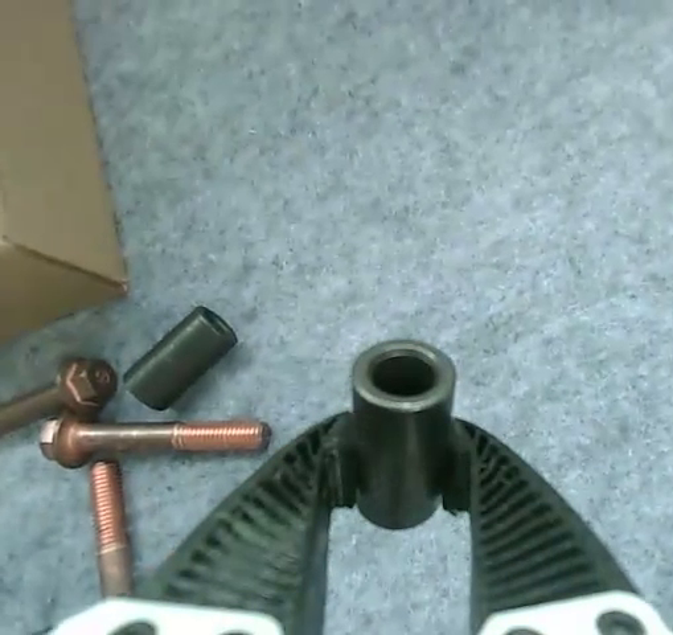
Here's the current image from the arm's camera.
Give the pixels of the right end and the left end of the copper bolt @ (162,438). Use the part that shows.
(270,433) and (40,443)
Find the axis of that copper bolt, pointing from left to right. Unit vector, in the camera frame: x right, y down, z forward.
(0.96, -0.06, -0.26)
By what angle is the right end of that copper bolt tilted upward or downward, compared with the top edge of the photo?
2° up
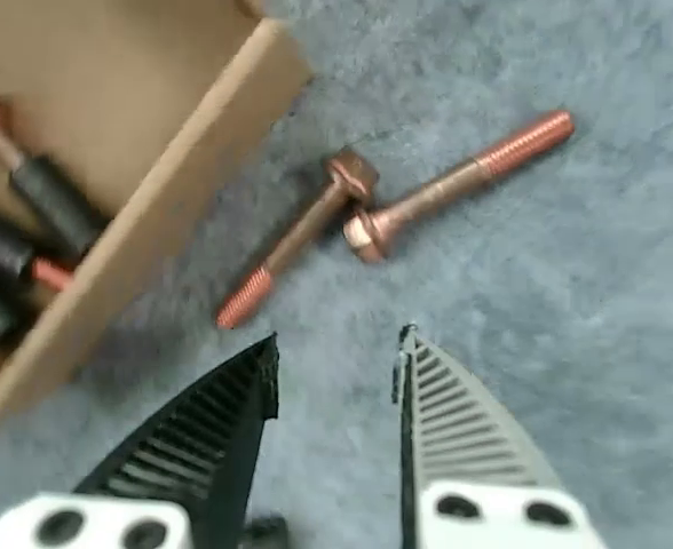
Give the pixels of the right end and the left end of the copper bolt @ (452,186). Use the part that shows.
(571,117) and (350,245)
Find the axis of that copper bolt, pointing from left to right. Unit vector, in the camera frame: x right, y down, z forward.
(0.87, -0.49, -0.08)
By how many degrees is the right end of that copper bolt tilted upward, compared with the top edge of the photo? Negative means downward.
30
